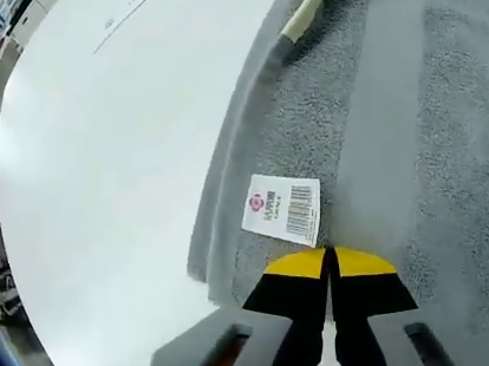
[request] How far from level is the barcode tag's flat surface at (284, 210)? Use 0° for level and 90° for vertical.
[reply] 14°.
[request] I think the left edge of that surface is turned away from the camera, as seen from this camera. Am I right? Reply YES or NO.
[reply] YES
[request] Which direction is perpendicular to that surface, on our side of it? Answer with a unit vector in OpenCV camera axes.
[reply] [-0.56, -0.13, -0.82]
